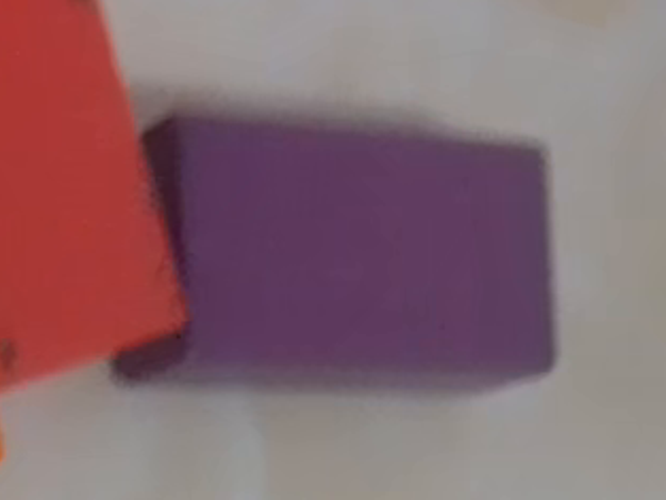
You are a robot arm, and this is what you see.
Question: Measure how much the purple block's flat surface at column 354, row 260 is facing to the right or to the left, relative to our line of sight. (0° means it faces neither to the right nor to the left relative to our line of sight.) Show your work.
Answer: Normal (right, down, forward): (0.70, -0.24, -0.67)
Result: 47 deg to the right.

